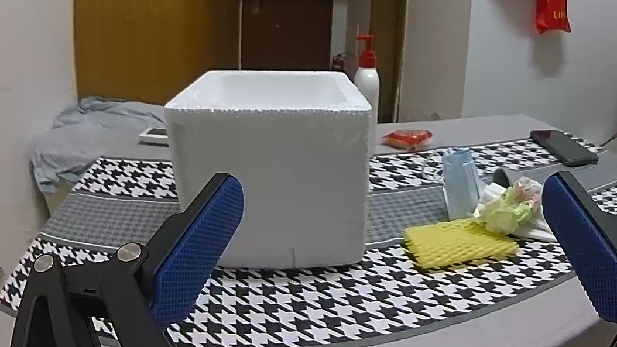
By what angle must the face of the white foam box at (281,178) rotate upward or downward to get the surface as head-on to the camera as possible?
Turn it 26 degrees upward
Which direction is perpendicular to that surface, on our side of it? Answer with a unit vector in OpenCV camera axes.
[0.05, 0.43, -0.90]
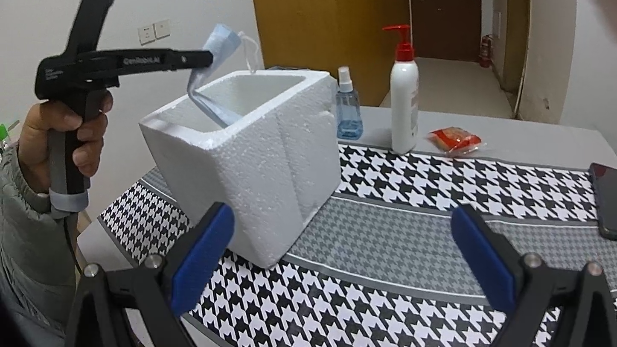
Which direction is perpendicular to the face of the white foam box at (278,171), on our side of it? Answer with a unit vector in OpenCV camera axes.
[0.83, 0.21, -0.51]
